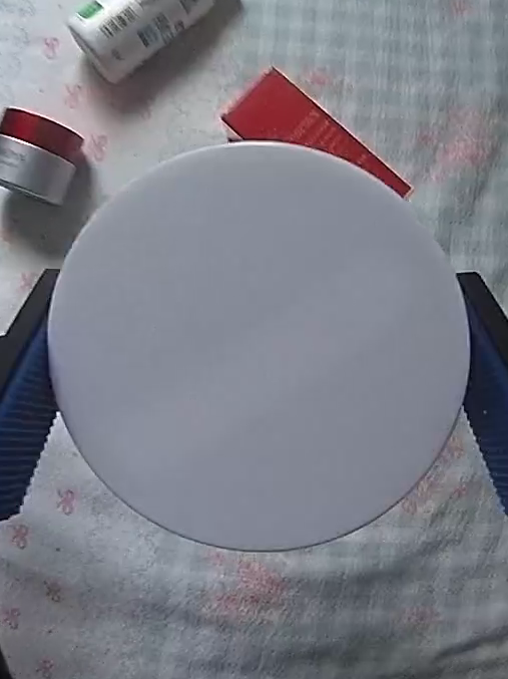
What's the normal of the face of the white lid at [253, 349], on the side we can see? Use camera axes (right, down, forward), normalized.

(-0.10, 0.10, -0.99)

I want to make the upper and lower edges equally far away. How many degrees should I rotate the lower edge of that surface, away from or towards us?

turn it towards us by 7°

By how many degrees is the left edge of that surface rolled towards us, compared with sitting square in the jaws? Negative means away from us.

-5

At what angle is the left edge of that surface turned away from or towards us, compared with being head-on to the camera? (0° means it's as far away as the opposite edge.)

away by 6°

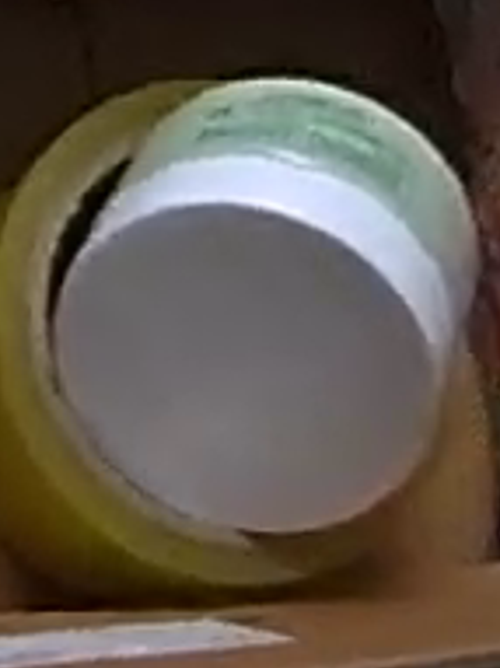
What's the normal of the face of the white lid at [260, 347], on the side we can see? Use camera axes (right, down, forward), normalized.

(-0.21, 0.52, -0.83)

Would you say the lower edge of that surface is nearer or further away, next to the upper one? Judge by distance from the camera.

further away

